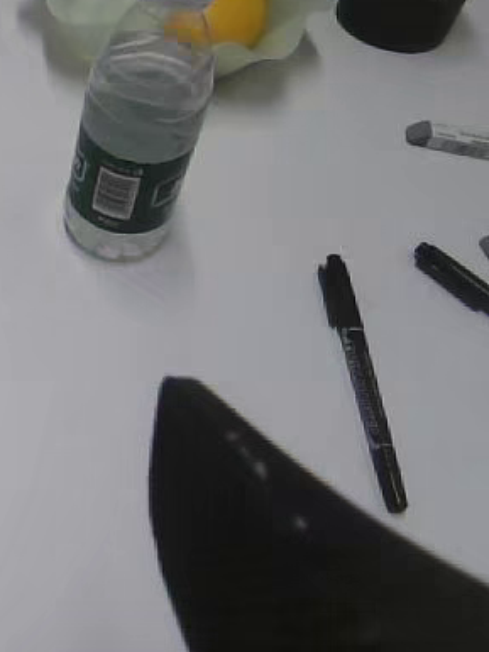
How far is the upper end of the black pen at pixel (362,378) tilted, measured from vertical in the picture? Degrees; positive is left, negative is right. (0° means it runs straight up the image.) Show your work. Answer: Ends: upper (327,255); lower (399,512)
Result: 16
